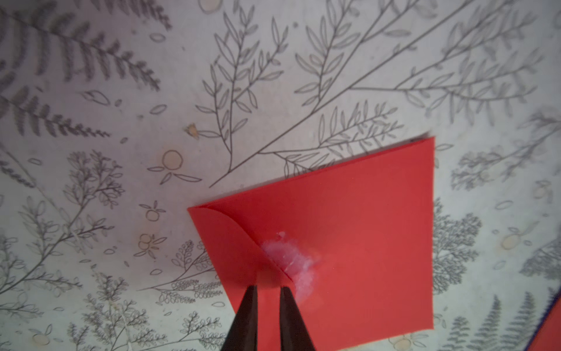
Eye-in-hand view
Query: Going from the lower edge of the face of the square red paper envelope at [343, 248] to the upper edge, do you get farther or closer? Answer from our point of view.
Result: closer
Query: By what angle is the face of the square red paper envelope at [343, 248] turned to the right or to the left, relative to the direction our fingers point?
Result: right by 2 degrees
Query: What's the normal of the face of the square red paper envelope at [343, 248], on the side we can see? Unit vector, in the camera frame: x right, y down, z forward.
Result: [0.07, 0.30, -0.95]
